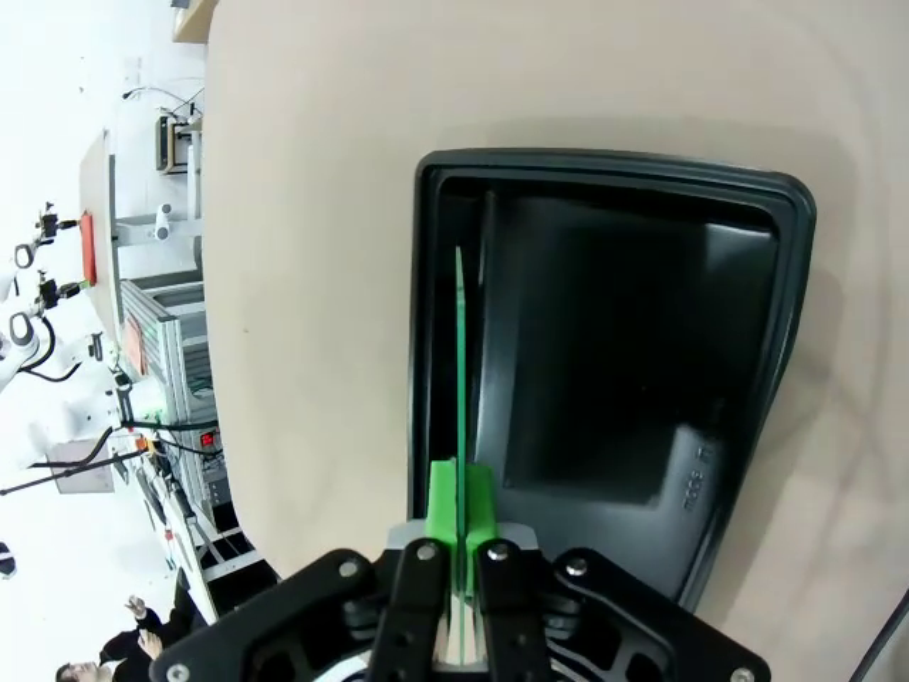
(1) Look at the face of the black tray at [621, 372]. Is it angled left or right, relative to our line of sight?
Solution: left
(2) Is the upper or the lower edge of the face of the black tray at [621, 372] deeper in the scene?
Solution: lower
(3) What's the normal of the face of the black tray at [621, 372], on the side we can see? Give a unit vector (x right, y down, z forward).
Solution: x=-0.70, y=0.16, z=-0.69
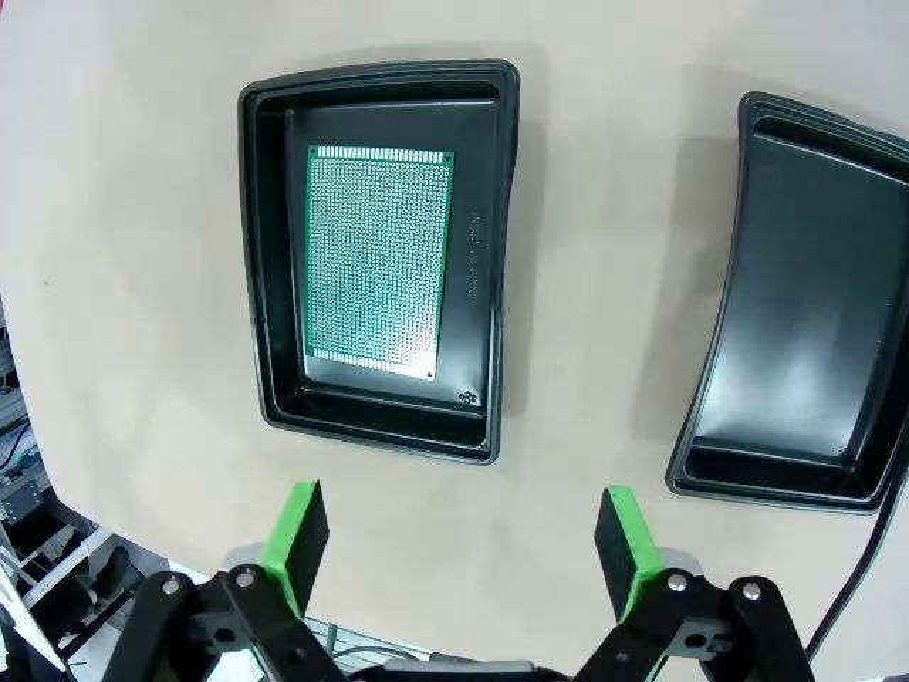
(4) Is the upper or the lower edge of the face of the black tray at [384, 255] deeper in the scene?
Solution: lower
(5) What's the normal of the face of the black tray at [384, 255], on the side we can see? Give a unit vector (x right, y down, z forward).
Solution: x=-0.24, y=0.32, z=-0.92
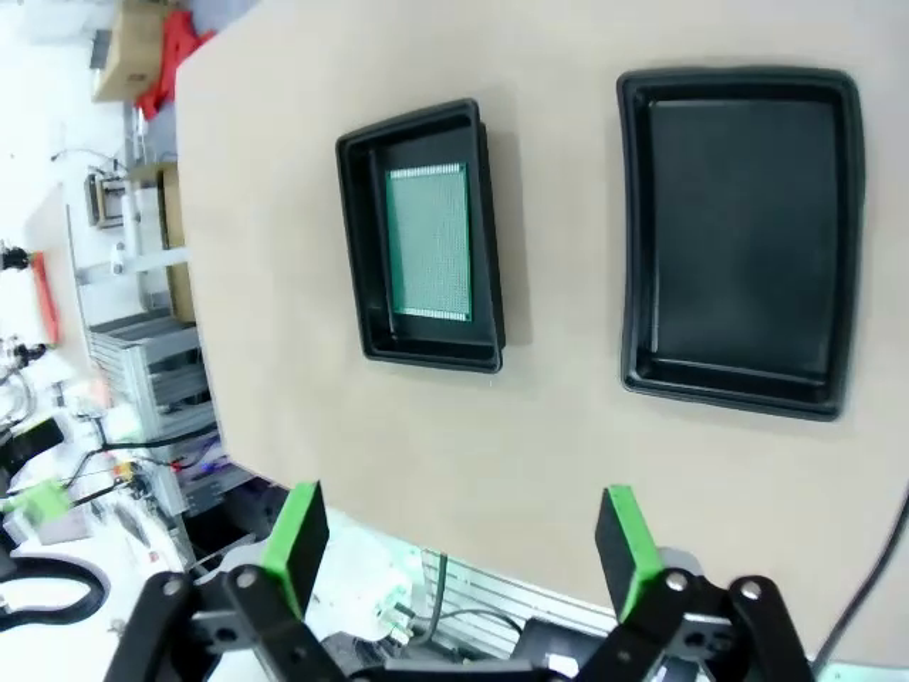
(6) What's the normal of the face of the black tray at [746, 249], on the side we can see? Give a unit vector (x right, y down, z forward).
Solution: x=-0.57, y=0.24, z=-0.79
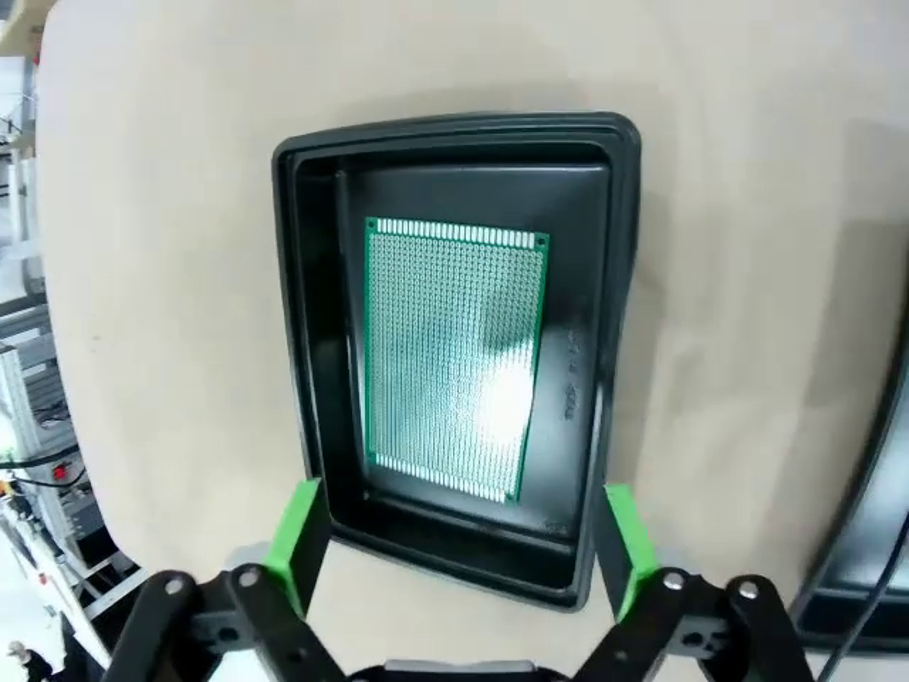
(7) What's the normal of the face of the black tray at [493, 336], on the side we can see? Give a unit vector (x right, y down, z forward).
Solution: x=-0.41, y=0.28, z=-0.87
